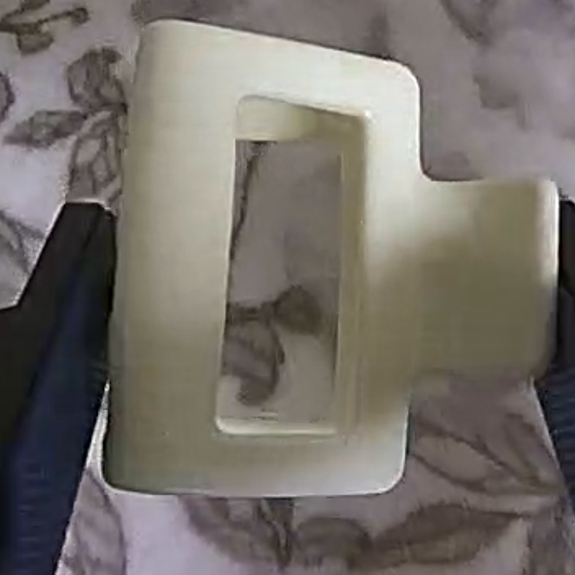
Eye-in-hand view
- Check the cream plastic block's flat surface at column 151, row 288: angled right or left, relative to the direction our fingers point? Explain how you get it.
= Normal (right, down, forward): (0.23, 0.06, -0.97)
Fingers: (0.01, -0.55, 0.83)
Result: right
